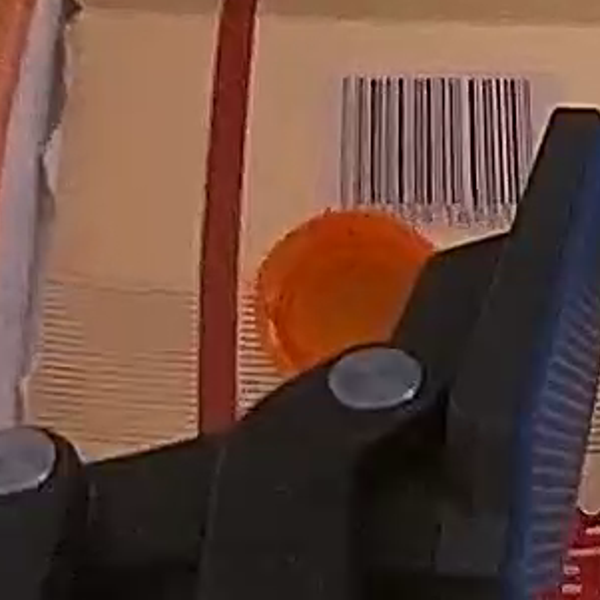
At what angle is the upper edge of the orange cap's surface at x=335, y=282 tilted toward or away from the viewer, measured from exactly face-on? 4 degrees away.
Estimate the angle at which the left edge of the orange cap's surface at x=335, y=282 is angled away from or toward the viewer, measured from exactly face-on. 4 degrees away.
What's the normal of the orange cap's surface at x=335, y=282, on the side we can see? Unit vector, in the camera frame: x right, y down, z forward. [-0.10, -0.06, -0.99]
